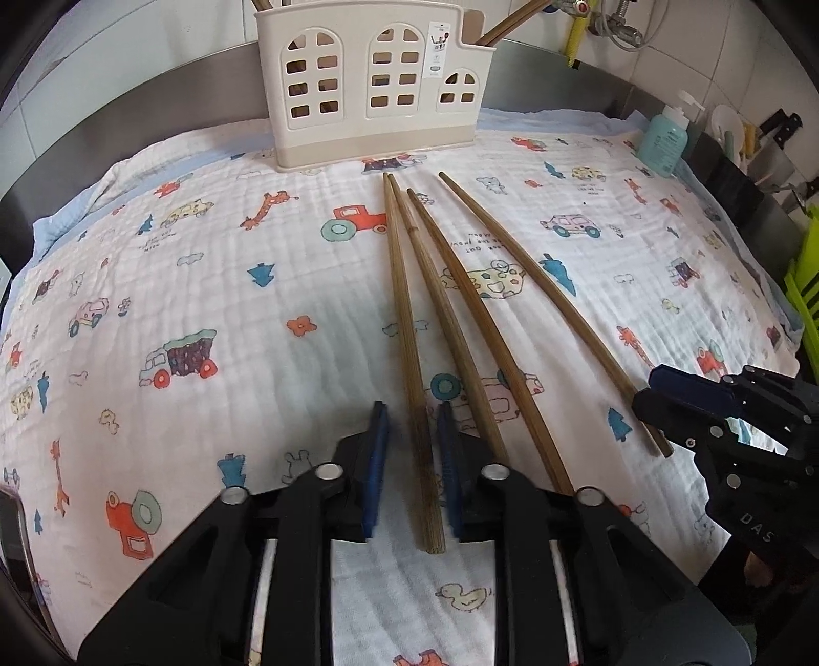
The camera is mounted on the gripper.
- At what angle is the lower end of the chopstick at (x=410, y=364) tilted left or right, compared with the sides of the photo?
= Right by 8°
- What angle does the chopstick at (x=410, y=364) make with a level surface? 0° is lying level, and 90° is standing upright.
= 0°
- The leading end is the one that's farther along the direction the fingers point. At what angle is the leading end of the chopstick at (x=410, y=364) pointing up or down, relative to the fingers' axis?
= Up by 44°
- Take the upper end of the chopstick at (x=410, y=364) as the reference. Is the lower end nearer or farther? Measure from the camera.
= Nearer
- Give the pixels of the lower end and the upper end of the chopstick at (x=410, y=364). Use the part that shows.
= (x=437, y=553) and (x=385, y=173)
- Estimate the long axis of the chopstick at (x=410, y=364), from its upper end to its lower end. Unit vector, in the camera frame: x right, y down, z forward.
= [0.12, 0.86, -0.50]
